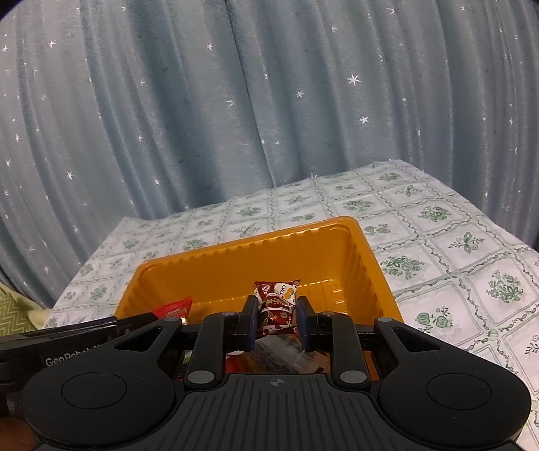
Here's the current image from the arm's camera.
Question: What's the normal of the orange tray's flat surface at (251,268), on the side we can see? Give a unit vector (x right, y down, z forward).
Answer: [-0.07, 0.33, -0.94]

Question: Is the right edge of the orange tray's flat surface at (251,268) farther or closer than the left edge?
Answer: Closer

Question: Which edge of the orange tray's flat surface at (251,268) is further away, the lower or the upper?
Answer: Lower

